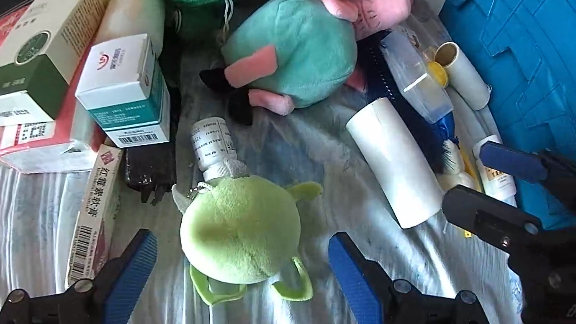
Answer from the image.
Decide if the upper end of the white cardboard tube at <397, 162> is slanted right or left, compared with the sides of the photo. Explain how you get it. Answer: Ends: upper <363, 107>; lower <426, 220>
Result: Left.
